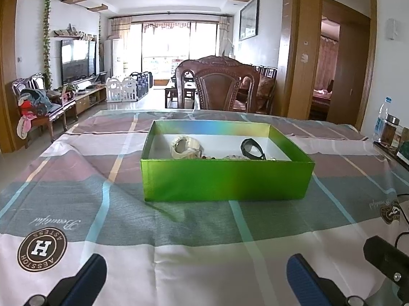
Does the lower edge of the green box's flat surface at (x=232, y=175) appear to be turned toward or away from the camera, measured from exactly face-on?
away
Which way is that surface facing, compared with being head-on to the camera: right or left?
right
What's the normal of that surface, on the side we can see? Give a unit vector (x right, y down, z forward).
(0.11, 0.44, -0.89)
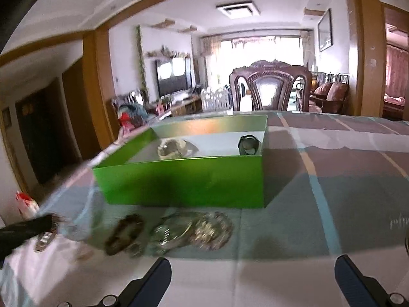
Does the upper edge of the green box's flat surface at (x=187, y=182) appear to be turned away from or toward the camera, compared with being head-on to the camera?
toward
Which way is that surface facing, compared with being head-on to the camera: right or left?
left
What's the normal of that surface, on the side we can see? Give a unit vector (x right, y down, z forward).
(-0.29, 0.44, -0.85)
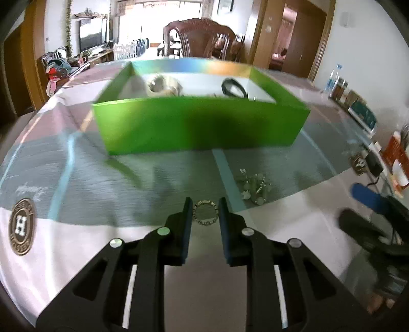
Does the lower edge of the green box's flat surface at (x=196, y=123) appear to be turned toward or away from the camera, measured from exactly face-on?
away
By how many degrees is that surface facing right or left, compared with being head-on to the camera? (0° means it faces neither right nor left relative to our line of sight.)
right by 12 degrees
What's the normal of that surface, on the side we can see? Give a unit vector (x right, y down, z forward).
(0.20, 0.78, -0.59)
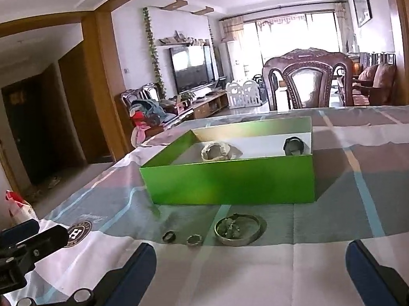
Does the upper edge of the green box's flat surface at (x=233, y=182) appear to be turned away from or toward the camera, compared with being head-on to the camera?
toward
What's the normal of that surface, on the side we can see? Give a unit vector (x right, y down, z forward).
(-0.38, 0.41, -0.83)
